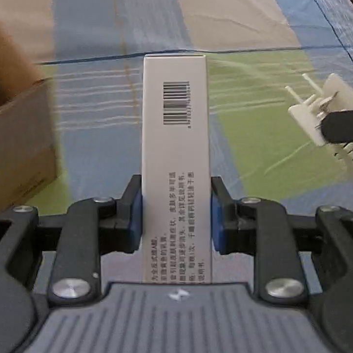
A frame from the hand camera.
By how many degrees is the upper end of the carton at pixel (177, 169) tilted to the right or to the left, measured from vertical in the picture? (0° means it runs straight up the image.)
1° left.
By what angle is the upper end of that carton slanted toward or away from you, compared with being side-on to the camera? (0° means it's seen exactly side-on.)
4° away.
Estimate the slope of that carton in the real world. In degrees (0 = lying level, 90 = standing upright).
19°.
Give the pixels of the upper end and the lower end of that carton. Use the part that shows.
(175, 54) and (179, 283)
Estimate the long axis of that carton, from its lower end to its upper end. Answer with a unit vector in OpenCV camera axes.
[-0.02, -1.00, 0.05]
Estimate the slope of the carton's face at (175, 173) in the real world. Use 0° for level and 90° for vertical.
24°.
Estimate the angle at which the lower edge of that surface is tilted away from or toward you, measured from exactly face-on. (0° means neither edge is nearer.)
3° toward.
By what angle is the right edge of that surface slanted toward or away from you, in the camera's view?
2° toward.
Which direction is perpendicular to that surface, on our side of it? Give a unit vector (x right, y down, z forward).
[-0.02, -0.05, -1.00]
